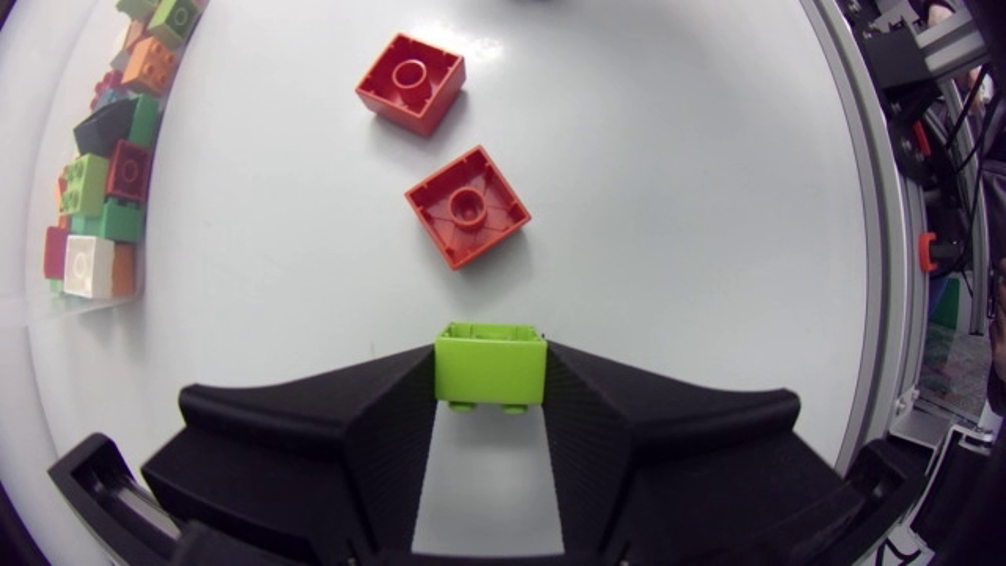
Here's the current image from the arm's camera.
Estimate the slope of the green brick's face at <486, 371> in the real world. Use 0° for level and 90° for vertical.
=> 3°.
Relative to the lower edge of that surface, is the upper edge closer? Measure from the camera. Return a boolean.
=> True
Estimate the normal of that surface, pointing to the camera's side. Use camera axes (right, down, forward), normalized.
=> (0.02, 0.07, -1.00)
